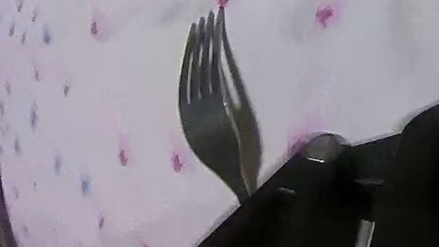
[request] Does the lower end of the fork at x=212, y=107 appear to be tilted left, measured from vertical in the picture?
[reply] no
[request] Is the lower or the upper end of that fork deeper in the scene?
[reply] the upper end
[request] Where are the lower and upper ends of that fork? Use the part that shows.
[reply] x=238, y=203 and x=198, y=9
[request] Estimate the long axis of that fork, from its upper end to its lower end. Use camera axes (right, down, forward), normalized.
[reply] x=0.16, y=0.96, z=-0.23
